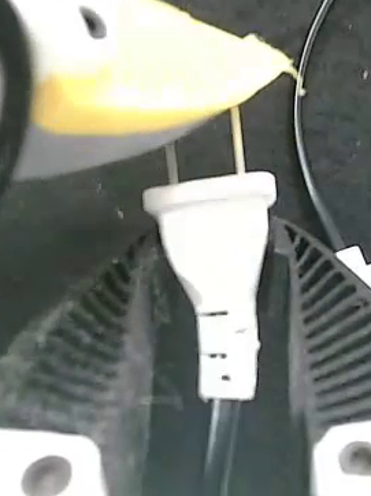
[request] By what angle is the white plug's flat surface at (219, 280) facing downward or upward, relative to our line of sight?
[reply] Up by 5 degrees
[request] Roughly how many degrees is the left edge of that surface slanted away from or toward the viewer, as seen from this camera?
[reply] Away by 5 degrees
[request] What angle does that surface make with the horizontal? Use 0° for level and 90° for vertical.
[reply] 13 degrees
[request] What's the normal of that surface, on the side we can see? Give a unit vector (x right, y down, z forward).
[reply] x=-0.15, y=-0.13, z=-0.98
